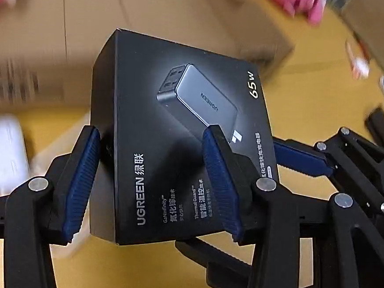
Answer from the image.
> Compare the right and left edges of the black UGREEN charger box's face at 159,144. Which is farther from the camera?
The right edge
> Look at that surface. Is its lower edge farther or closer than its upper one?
Closer
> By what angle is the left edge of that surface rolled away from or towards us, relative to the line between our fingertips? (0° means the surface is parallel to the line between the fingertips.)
23° towards us
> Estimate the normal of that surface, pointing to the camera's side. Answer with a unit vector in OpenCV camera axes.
(0.52, -0.22, -0.82)
